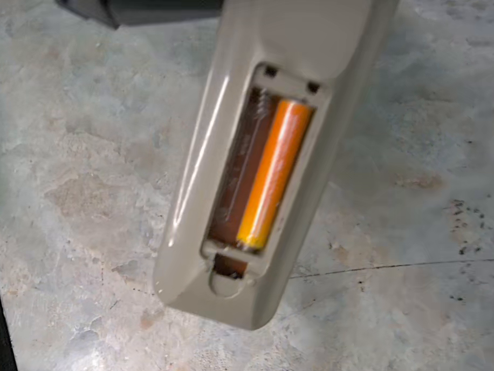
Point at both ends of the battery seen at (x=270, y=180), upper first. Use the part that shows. (x=296, y=101) and (x=248, y=250)
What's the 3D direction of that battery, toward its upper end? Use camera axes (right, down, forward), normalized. (0.29, -0.96, -0.06)
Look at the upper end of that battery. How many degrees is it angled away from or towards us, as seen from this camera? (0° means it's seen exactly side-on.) Towards by 2 deg
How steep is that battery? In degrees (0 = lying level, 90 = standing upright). 35 deg
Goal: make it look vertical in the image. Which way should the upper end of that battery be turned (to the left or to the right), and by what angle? Turn it left by 18 deg
